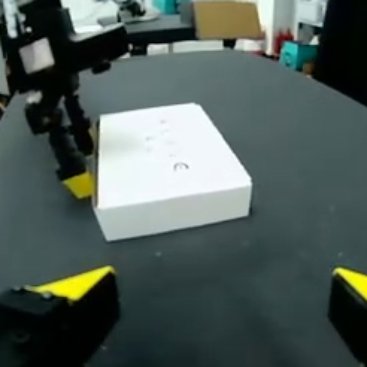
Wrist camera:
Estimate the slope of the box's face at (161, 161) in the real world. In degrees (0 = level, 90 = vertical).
2°.
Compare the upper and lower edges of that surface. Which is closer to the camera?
The lower edge.
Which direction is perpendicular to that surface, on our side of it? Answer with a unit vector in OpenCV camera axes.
[-0.05, -0.79, -0.61]
